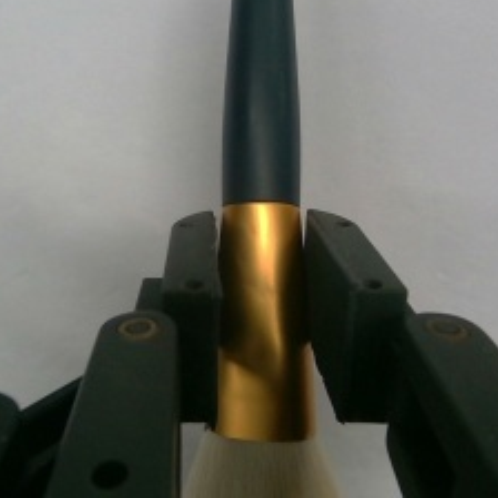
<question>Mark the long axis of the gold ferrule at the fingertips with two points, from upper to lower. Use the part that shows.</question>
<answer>x=261, y=203 and x=265, y=440</answer>
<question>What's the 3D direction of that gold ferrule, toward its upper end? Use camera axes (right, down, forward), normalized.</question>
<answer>[-0.01, -0.98, 0.19]</answer>
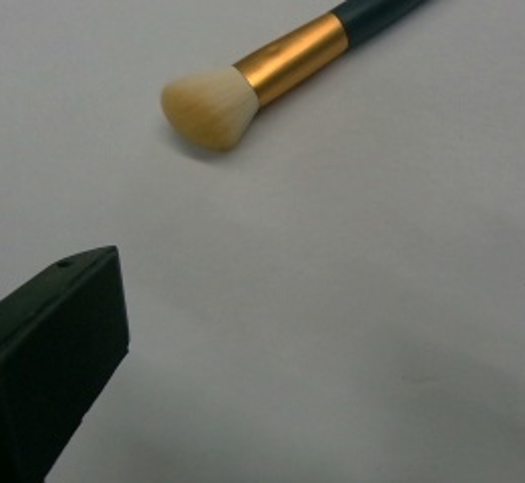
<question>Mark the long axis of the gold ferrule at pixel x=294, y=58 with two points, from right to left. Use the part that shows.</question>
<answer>x=343, y=28 and x=246, y=86</answer>
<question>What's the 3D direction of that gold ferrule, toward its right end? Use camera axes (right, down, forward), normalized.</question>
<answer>[0.82, -0.56, 0.10]</answer>
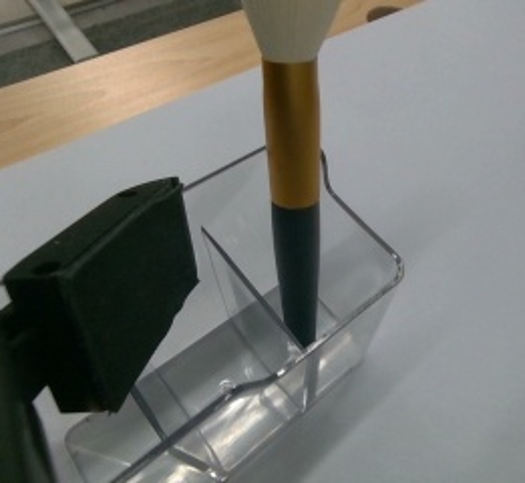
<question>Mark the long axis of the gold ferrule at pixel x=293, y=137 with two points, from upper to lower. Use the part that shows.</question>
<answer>x=289, y=61 and x=296, y=208</answer>
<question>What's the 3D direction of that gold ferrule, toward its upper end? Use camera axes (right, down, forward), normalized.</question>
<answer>[-0.08, -0.83, -0.55]</answer>
